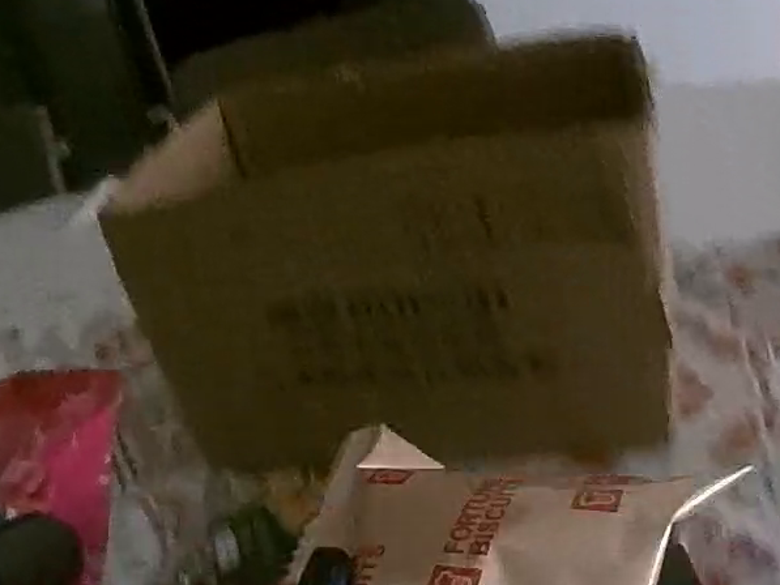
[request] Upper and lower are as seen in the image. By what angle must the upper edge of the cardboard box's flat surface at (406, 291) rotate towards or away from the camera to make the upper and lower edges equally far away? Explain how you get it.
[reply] Normal (right, down, forward): [-0.21, 0.55, -0.81]
Result: Turn it 34° away from the camera.
